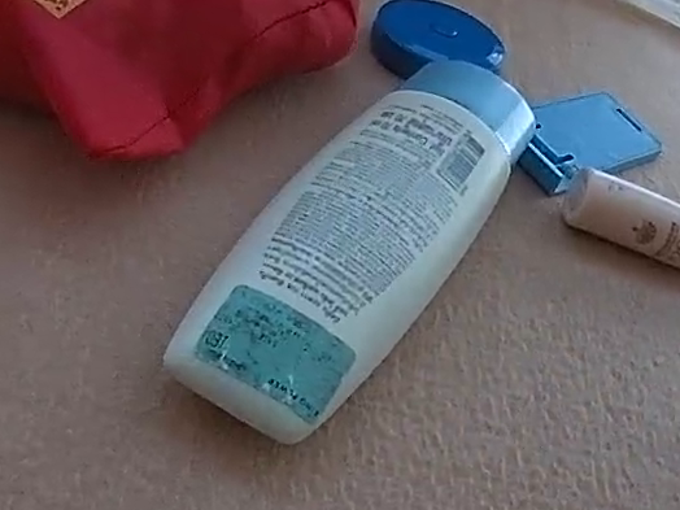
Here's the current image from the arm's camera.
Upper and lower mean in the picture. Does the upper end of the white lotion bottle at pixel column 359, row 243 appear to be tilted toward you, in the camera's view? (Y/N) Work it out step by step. Ends: upper column 502, row 78; lower column 222, row 415
Axis, lower to upper (right, down, forward): x=0.50, y=-0.62, z=0.61
Result: N
